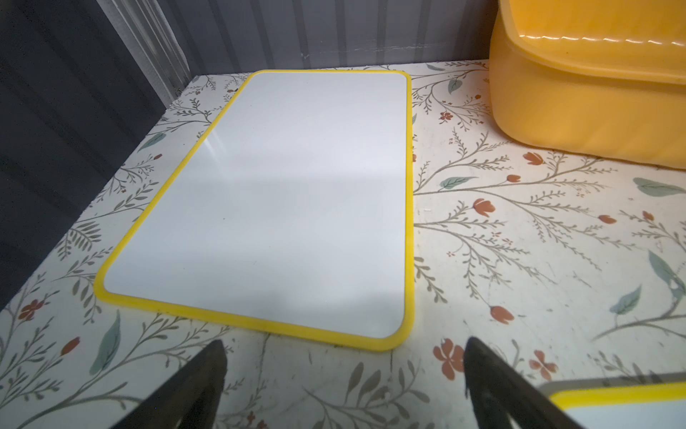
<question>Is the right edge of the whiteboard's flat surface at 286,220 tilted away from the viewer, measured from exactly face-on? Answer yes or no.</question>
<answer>no</answer>
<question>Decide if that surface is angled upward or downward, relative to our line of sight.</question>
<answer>up</answer>
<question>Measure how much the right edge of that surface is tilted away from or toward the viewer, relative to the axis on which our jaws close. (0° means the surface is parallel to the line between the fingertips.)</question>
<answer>4° toward</answer>
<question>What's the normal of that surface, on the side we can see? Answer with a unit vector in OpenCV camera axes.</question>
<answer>[-0.08, -0.60, -0.80]</answer>
